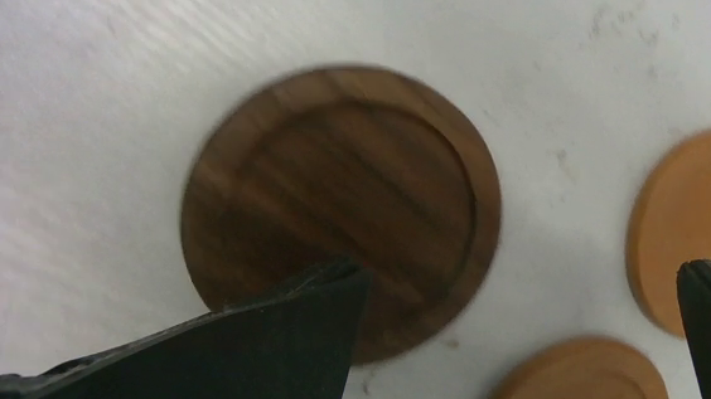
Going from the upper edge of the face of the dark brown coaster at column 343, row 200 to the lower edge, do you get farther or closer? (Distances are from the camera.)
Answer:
Farther.
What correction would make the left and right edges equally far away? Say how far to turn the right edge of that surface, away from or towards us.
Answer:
Turn it towards us by 8 degrees.
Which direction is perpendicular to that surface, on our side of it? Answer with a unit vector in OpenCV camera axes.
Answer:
(0.15, 0.16, -0.98)
